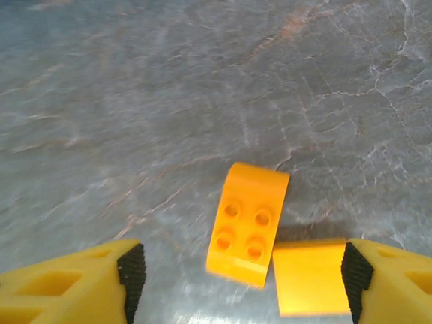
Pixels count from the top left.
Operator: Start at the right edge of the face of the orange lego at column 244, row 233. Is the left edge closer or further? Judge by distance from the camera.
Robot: further
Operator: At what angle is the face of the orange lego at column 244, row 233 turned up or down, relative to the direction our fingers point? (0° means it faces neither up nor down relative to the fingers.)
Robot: up by 33 degrees
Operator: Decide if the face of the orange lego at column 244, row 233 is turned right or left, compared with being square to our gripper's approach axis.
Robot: left
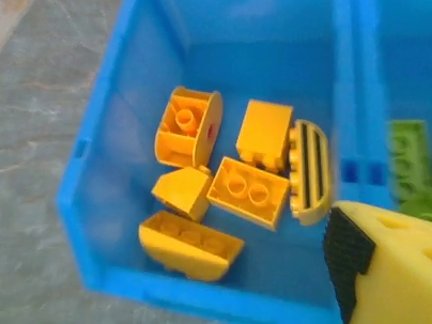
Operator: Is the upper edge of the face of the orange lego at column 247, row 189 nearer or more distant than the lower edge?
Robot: more distant
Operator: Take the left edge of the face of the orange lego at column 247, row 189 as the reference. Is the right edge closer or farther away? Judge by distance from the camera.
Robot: closer
